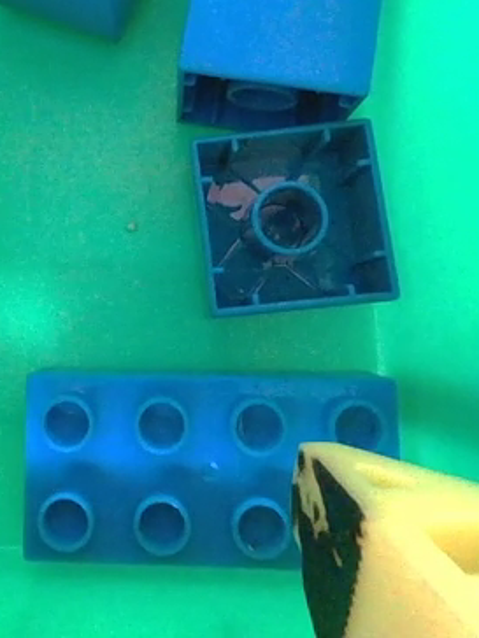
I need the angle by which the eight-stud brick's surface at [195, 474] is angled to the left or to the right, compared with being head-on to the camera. 3 degrees right
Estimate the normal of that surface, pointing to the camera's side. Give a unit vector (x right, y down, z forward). (0.11, -0.06, -0.99)
